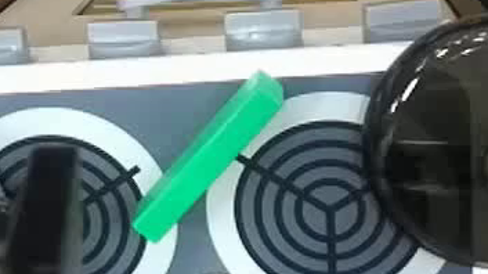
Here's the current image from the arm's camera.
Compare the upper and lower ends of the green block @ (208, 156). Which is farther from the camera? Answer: lower
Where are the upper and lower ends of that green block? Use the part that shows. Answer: (277, 80) and (139, 233)
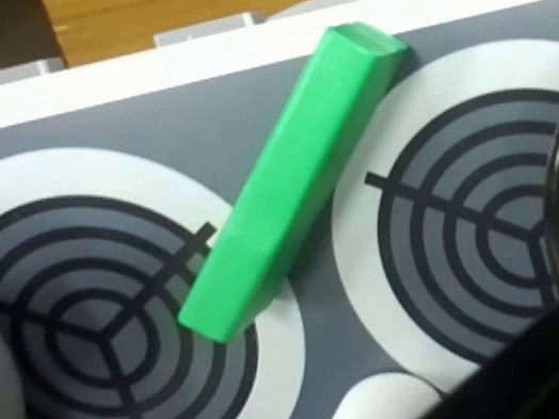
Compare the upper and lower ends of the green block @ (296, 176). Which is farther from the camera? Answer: lower
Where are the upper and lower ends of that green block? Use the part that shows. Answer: (373, 27) and (212, 340)
